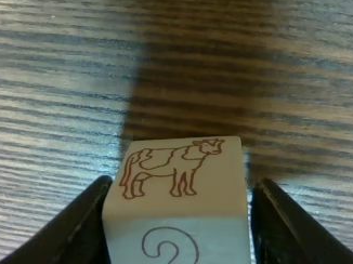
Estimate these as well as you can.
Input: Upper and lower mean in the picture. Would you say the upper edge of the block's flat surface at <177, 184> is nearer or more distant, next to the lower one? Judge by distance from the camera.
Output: more distant
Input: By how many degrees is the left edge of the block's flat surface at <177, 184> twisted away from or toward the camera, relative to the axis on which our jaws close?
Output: 7° away from the camera
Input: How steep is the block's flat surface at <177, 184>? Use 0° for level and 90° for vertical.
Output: 86°
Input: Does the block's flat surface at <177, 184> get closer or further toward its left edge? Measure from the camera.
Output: further
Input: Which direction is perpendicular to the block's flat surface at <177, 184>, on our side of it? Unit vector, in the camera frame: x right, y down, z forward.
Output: x=-0.12, y=-0.84, z=-0.53
